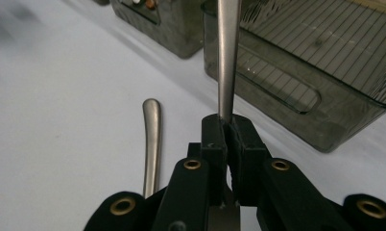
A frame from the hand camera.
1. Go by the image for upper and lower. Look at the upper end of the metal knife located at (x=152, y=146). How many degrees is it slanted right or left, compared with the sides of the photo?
0°.
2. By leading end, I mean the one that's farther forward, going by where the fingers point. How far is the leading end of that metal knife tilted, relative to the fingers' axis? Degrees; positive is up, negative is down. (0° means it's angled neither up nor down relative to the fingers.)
41
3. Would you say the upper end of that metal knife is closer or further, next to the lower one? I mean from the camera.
Further.
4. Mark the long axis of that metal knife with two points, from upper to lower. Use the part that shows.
(x=153, y=98) and (x=152, y=197)
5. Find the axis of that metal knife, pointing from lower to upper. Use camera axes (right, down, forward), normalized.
[-0.09, -0.85, 0.52]
